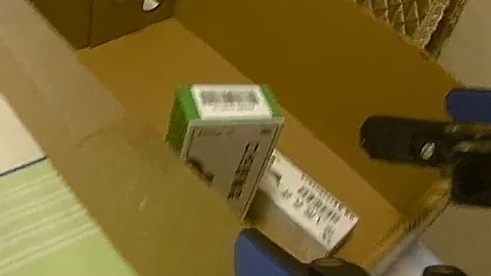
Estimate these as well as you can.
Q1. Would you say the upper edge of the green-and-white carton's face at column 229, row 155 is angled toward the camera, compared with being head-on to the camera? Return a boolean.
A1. true

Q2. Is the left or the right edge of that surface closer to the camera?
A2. the left edge

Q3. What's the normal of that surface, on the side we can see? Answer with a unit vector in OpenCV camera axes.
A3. x=0.33, y=0.68, z=-0.65

